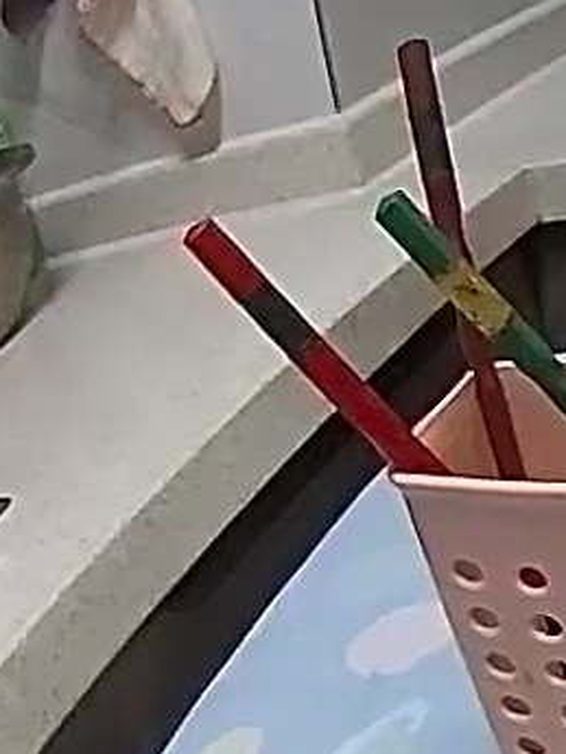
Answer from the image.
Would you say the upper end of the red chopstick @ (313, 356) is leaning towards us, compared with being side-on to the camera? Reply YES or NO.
YES

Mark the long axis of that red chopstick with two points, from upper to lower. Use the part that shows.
(191, 225) and (440, 486)

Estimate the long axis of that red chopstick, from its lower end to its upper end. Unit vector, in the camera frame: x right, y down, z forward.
(-0.68, -0.65, -0.34)

